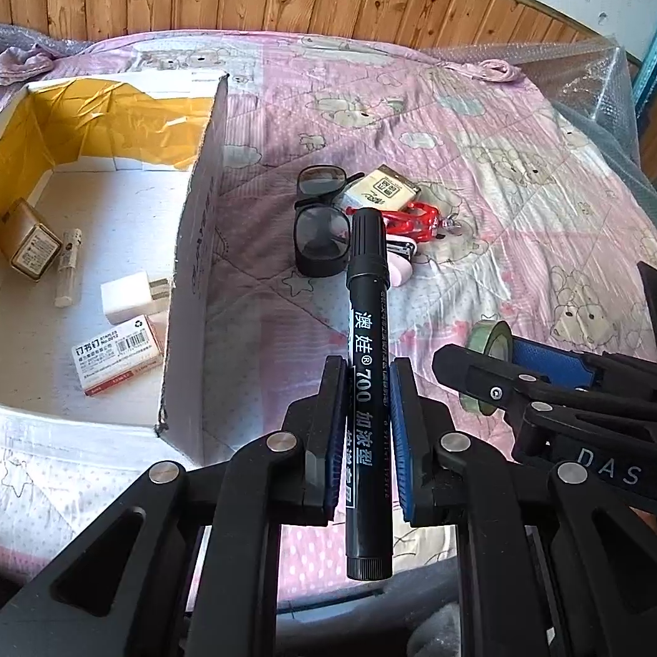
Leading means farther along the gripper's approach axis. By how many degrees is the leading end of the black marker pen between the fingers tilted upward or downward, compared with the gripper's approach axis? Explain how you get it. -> Ends: upper x=369, y=207; lower x=368, y=581
Axis, lower to upper (right, down, forward): (0.05, -0.92, 0.39)
Fingers: (0.08, -0.41, 0.91)
Result: 42 degrees upward.
